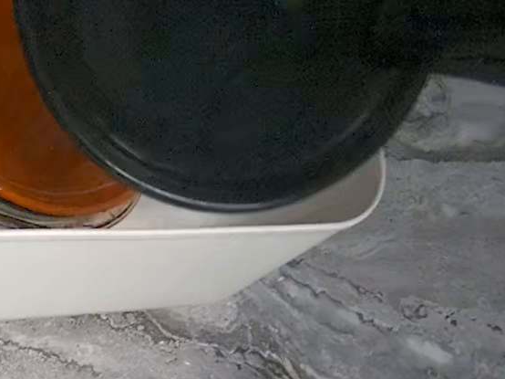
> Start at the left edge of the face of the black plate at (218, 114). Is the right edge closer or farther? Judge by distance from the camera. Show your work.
Normal (right, down, forward): [0.56, -0.34, -0.76]
Result: farther
